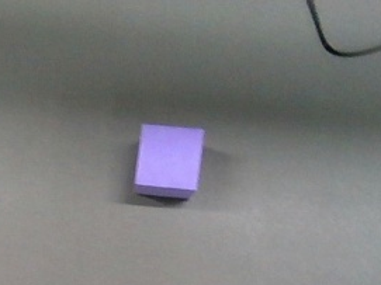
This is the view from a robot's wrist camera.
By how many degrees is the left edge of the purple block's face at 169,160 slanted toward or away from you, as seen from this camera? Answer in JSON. {"direction": "toward", "degrees": 2}
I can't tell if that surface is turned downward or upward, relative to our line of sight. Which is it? up
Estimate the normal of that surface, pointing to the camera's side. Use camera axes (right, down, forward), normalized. [0.08, -0.22, -0.97]
